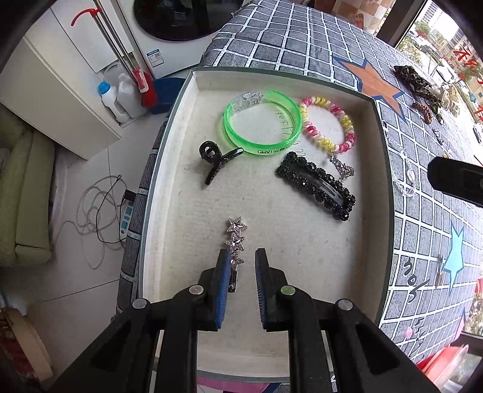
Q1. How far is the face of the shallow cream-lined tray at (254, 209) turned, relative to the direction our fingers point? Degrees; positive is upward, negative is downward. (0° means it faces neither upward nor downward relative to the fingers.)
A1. 24

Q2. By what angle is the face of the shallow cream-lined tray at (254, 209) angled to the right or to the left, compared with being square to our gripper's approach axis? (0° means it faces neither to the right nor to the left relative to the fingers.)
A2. 2 deg left

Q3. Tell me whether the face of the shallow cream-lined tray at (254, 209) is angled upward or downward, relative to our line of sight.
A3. up

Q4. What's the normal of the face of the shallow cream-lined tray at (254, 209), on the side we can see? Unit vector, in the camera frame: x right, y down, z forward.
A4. [-0.02, -0.21, -0.98]

